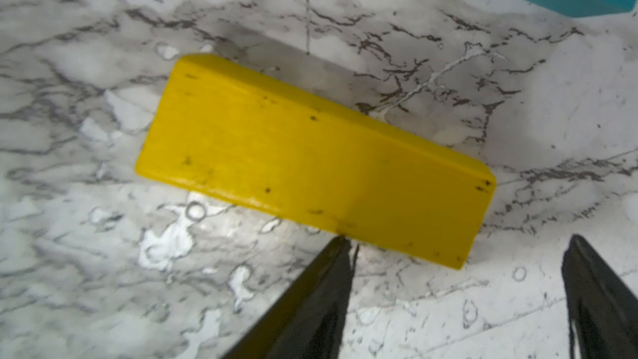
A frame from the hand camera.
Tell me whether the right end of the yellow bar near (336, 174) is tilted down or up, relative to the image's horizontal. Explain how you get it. Ends: right (484, 228); left (149, 104)
Result: down
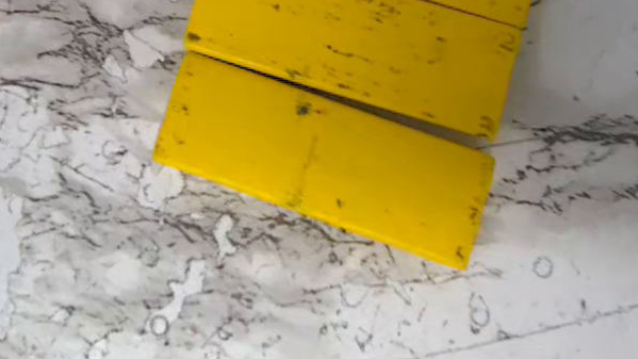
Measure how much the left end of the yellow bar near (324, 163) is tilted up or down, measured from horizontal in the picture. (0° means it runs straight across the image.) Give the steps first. Ends: left (166, 104); right (480, 221)
Result: 21 degrees up
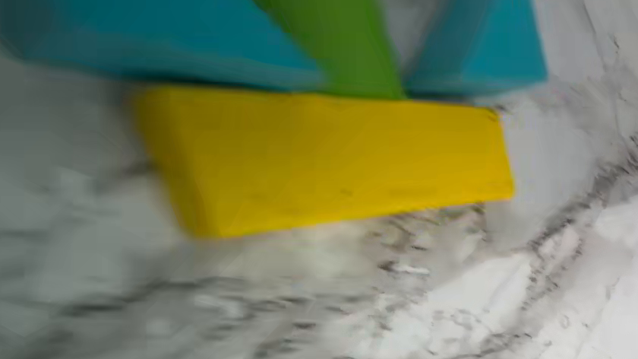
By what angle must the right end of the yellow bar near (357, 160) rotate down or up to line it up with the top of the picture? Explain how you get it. Ends: right (509, 151); left (152, 171)
Result: turn it 3 degrees down
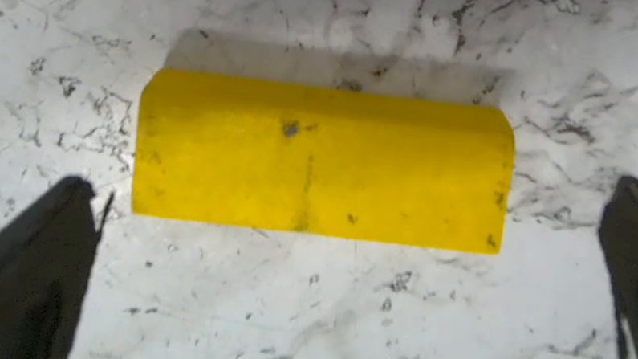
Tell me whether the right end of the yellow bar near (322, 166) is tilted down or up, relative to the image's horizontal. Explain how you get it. Ends: right (513, 194); left (131, 139)
Result: down
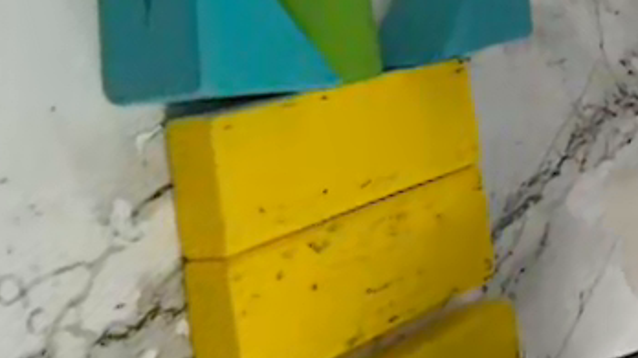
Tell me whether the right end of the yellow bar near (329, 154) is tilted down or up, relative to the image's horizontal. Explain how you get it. Ends: right (473, 106); left (171, 207)
Result: up
